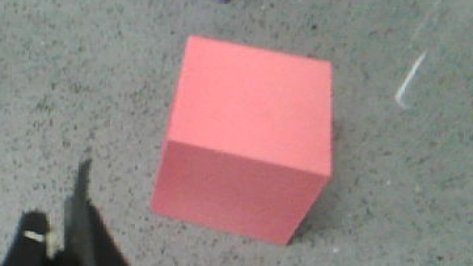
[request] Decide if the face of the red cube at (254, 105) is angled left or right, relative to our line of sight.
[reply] right
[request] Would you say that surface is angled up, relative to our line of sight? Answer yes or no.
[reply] yes
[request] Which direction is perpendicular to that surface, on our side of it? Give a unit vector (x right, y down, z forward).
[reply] [0.23, -0.59, -0.77]
